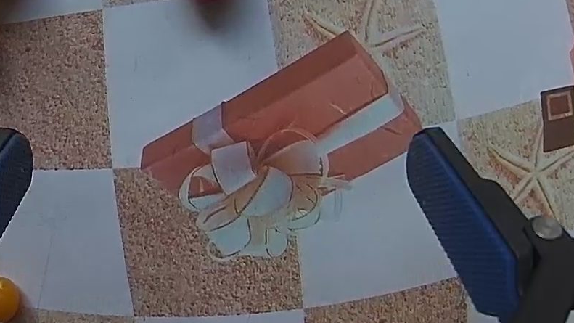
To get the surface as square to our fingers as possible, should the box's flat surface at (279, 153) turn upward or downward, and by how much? turn it 30° down
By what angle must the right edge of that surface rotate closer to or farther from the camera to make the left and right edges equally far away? turn it 1° closer to the camera
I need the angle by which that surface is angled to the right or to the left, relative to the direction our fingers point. 9° left
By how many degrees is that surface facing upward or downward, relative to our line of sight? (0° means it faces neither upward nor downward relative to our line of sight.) 4° down
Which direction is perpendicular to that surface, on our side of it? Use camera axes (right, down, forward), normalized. (0.03, 0.09, -1.00)
